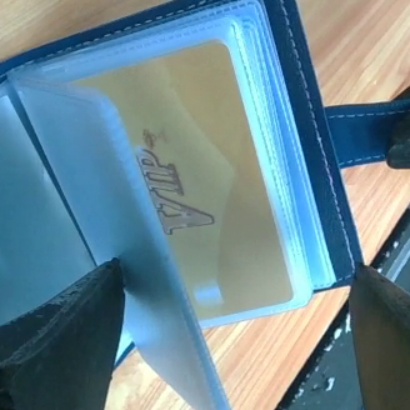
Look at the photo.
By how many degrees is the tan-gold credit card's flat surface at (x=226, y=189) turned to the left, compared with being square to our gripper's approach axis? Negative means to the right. -9
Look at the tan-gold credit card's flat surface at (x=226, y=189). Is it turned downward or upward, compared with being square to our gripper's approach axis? Up
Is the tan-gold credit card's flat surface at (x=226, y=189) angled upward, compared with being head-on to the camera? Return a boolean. False
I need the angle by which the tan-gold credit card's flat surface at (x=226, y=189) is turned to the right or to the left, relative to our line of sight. 8 degrees right
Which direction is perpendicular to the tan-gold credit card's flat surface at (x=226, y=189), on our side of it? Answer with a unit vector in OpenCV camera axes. (0.09, 0.42, -0.90)
